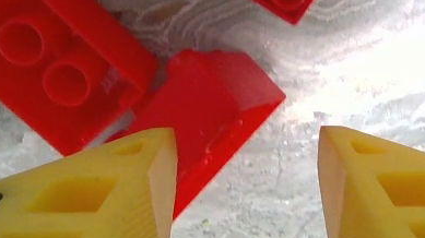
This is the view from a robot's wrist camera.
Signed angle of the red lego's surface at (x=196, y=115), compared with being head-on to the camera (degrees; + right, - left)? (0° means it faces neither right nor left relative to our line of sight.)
-22

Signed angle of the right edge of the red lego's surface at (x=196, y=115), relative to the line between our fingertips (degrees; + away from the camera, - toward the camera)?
-14

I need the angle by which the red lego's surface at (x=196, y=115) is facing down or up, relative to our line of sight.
down by 21°

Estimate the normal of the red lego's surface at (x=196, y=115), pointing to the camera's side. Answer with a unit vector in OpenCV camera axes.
[-0.31, 0.34, -0.89]

